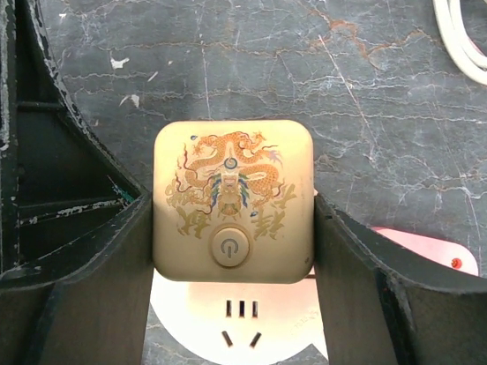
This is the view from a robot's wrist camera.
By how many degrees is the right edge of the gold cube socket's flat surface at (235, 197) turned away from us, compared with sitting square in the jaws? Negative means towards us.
-4

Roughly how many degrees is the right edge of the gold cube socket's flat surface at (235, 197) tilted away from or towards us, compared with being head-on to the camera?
Towards us by 5 degrees.

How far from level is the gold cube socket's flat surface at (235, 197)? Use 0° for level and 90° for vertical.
5 degrees.

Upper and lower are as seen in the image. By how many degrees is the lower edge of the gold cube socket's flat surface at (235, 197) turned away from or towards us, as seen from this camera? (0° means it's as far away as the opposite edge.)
Towards us by 1 degree.

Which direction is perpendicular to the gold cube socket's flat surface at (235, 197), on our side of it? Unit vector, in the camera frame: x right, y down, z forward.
[-0.06, -0.06, -1.00]

